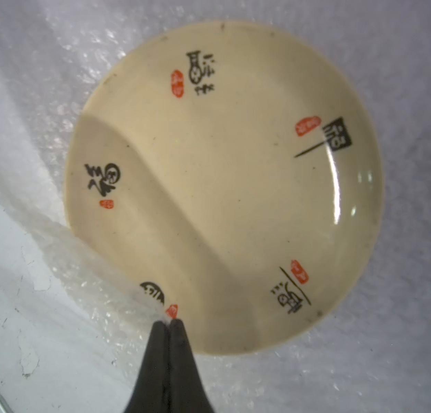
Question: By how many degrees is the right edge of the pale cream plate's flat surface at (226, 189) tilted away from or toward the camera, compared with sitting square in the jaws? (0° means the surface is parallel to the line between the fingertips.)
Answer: Toward the camera by 9 degrees.

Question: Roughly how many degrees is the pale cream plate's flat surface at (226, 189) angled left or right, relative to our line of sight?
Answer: Right by 5 degrees.

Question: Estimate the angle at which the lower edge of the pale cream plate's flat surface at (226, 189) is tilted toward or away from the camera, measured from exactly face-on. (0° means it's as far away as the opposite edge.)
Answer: Away from the camera by 5 degrees.

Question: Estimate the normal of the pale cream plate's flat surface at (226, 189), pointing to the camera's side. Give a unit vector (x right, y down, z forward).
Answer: x=0.05, y=0.15, z=-0.99

